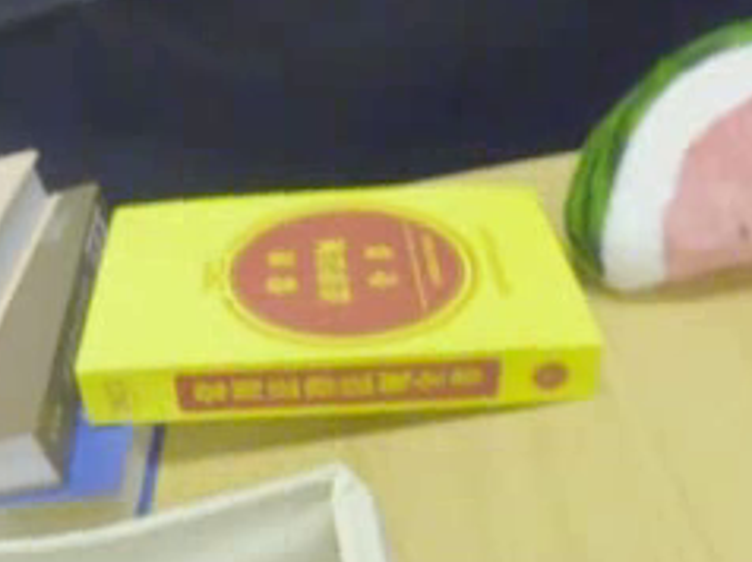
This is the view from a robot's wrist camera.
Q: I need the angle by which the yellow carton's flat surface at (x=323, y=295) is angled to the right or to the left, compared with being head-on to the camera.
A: left by 4 deg
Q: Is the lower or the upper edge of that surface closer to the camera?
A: lower
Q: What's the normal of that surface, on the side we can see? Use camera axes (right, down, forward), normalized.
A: [-0.01, -0.79, -0.61]
